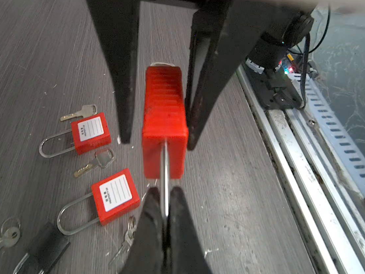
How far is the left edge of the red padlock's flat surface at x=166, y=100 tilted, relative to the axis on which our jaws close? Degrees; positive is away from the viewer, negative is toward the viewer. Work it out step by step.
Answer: Normal (right, down, forward): [0.10, -0.57, -0.82]
Line between the fingertips: [1.00, -0.02, 0.09]
Result: -2
